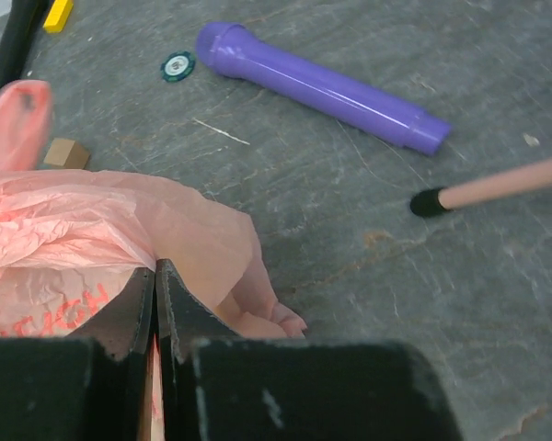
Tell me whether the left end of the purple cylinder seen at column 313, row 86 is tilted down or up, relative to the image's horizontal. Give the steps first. Ends: left column 197, row 36; right column 441, row 143
Result: up
